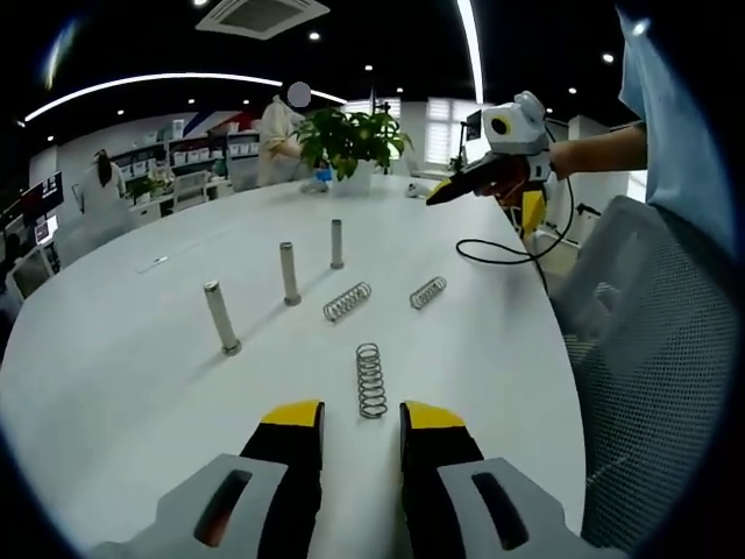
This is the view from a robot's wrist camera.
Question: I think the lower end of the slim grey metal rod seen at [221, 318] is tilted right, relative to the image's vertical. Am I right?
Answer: yep

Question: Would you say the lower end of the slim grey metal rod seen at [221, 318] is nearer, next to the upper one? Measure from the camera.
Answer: nope

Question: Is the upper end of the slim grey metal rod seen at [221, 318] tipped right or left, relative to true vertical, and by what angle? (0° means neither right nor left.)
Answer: right by 1°

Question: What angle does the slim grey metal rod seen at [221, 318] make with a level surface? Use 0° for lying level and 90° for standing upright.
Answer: 88°

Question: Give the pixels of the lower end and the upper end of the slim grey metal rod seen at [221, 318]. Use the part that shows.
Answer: [234, 354] and [210, 281]

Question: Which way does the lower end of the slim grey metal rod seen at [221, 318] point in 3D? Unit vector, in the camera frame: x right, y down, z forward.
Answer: x=-0.06, y=0.88, z=0.47

